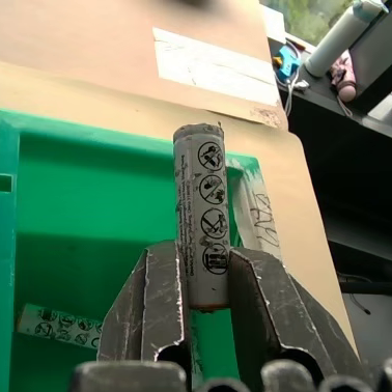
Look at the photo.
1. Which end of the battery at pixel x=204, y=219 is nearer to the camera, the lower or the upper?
The lower end.
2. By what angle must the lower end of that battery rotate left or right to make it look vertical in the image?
Turn it 2° left.
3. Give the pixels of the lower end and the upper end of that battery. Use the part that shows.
x=207, y=311 and x=201, y=124
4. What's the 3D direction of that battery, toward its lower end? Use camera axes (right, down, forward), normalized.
(0.03, 0.92, -0.38)
